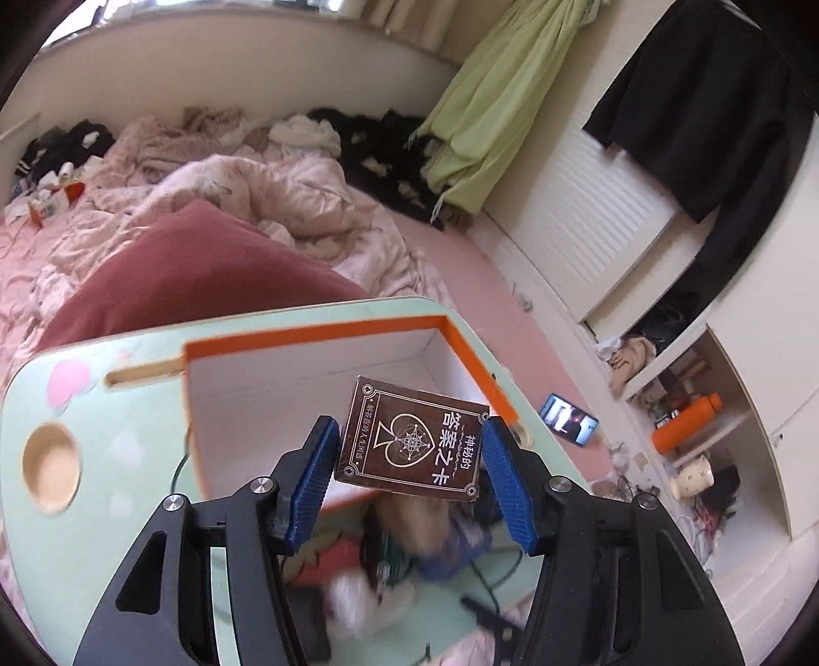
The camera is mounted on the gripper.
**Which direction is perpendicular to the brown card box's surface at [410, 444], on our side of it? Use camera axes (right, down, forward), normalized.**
(0.21, -0.28, -0.94)

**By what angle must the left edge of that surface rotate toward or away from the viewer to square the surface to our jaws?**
turn it 11 degrees away from the viewer

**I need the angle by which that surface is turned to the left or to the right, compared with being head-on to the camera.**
12 degrees to the right

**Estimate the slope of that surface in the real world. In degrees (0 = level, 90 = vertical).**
32 degrees

